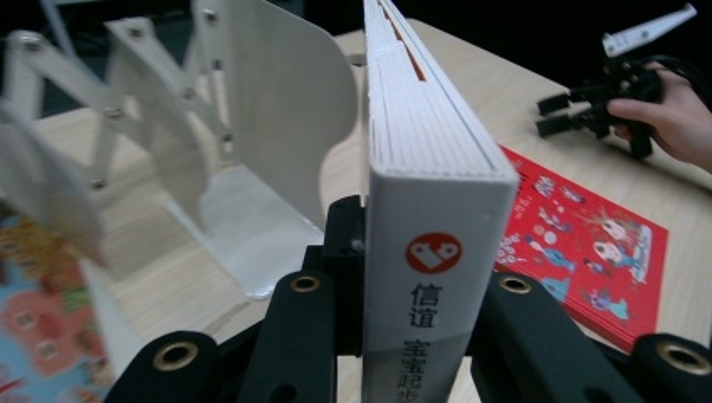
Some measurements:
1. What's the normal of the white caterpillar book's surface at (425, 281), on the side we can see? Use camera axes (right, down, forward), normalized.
[-0.04, 0.55, -0.84]
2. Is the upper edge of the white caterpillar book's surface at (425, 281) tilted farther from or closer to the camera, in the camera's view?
Closer.
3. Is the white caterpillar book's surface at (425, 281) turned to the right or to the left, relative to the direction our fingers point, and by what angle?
2° left.
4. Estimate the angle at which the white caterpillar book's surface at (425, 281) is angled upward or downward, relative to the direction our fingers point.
15° down.
